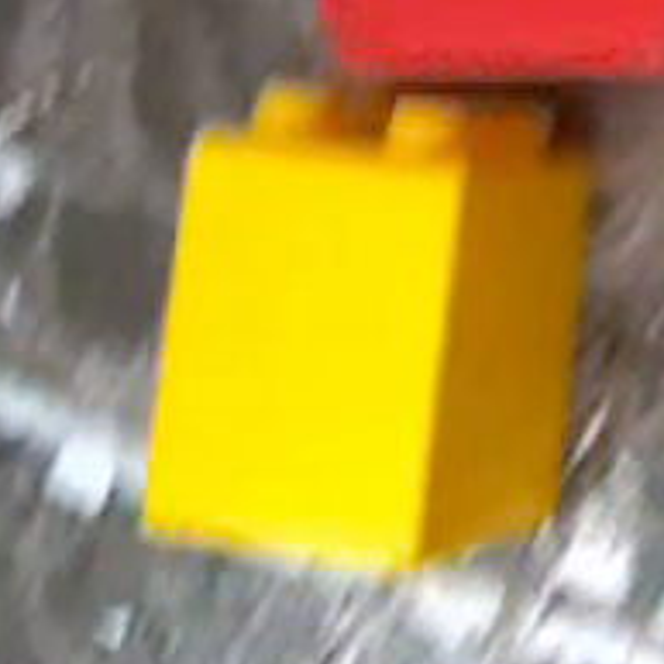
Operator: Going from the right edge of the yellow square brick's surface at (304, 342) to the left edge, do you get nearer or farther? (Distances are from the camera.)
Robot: Farther
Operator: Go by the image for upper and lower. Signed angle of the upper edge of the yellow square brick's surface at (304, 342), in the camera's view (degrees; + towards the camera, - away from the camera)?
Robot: 6
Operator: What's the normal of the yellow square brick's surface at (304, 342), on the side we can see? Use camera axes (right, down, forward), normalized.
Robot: [-0.50, 0.08, -0.86]
